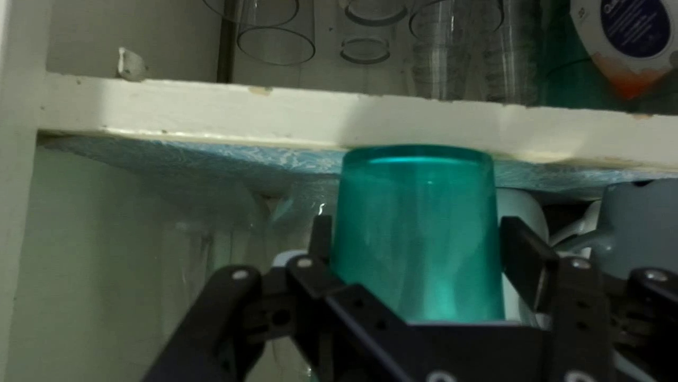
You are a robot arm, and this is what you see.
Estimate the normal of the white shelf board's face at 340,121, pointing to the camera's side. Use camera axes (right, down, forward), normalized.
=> [0.06, -0.03, -1.00]
